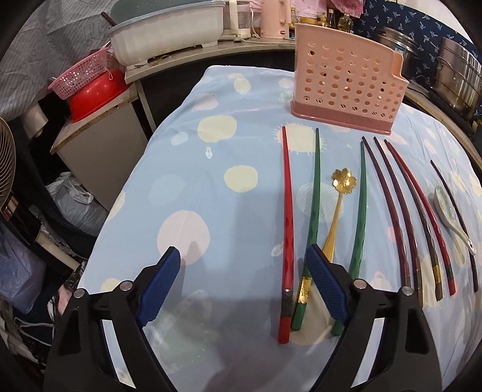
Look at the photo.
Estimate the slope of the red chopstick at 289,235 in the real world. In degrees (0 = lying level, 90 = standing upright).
1 degree
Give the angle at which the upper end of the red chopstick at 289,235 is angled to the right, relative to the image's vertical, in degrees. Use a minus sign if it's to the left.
0
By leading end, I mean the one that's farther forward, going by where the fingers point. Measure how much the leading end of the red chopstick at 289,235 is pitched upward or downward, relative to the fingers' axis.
upward by 38 degrees
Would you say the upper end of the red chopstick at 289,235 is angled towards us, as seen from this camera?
no
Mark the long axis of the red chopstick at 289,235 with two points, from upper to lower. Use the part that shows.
283,126 and 283,343
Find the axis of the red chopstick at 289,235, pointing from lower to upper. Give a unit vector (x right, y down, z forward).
(0.12, -0.79, 0.60)
